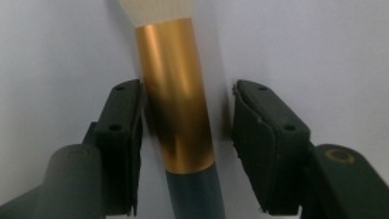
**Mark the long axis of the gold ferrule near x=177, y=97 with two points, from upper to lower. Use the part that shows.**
x=162, y=22 and x=192, y=172

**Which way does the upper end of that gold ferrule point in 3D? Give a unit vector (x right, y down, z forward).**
(-0.18, -0.96, -0.22)

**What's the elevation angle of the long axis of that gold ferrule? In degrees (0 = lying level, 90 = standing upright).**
1 degree

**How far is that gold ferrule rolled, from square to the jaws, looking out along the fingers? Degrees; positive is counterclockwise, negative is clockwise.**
12

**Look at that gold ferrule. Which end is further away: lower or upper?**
Lower

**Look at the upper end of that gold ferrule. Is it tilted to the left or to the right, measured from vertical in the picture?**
Left

